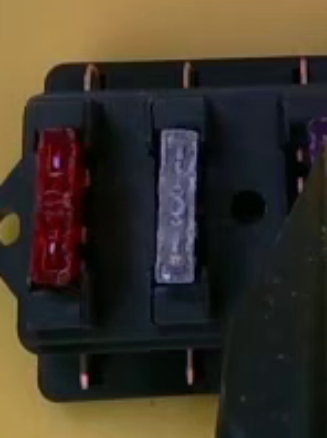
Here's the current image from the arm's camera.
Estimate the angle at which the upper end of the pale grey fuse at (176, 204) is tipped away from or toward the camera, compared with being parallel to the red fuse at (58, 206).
2° away
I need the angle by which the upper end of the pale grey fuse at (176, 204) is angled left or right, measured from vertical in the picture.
2° right
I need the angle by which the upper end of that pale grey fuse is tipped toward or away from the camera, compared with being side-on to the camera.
13° away
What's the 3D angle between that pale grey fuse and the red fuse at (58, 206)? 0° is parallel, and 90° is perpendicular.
3°
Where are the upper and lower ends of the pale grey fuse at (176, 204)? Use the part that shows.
(179, 129) and (174, 282)
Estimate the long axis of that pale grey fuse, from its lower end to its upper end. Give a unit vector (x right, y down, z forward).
x=0.02, y=-0.98, z=0.20
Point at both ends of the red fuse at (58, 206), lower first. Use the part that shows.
(54, 286) and (62, 129)
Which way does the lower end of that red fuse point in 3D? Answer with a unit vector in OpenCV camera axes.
x=0.00, y=0.99, z=-0.16
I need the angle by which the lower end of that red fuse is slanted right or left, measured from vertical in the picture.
3° left
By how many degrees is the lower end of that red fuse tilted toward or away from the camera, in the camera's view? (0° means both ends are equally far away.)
10° toward
